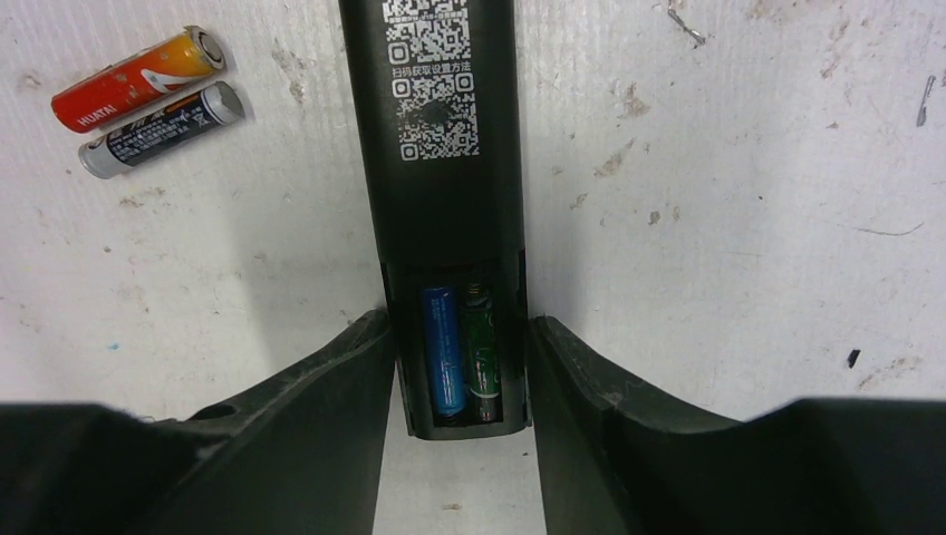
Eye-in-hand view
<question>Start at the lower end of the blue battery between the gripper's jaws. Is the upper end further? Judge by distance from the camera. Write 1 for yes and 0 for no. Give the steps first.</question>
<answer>Ends: upper [437, 287]; lower [450, 416]
Axis, lower to upper (right, down, forward): (-0.06, -0.93, -0.35)
Result: 0</answer>
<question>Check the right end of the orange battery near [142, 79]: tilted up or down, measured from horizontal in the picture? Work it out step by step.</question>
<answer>Ends: right [216, 43]; left [58, 119]
Result: Up</answer>
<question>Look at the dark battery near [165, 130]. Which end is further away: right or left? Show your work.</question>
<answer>Ends: right [238, 96]; left [85, 167]
Axis, left to right (right, down, forward): (0.93, -0.34, -0.13)
Result: Left</answer>
